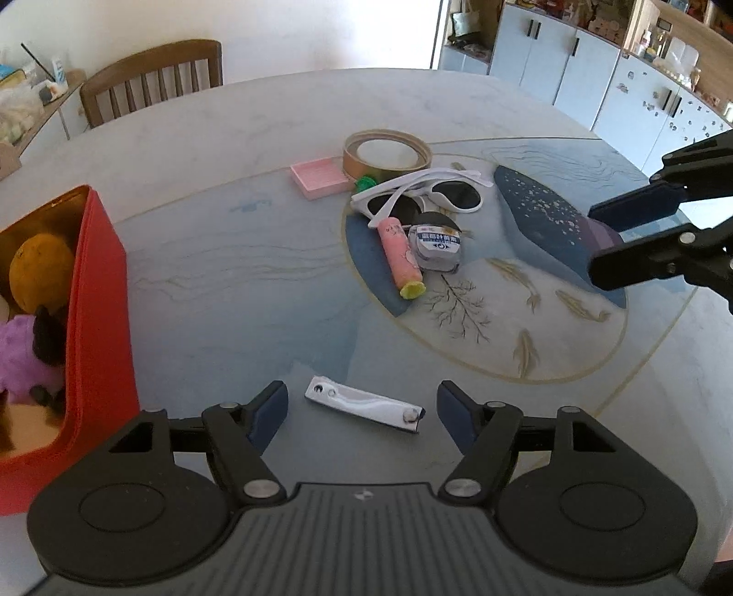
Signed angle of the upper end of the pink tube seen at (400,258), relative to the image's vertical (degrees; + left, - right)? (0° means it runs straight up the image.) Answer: 19
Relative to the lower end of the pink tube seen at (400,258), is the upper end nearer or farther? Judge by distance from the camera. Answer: Farther
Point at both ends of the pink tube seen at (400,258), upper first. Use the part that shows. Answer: (386,218) and (414,298)
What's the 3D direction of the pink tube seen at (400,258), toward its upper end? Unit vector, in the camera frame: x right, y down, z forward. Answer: x=-0.21, y=-0.83, z=0.52
